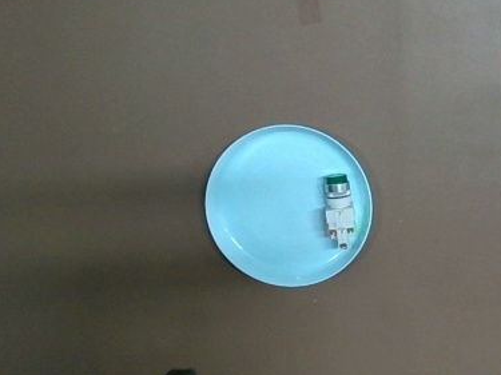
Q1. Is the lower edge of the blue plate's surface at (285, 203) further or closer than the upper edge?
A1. Further

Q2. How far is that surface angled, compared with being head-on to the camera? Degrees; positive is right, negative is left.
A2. -10

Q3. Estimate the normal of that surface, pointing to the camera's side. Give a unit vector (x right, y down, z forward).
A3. (-0.24, 0.19, -0.95)

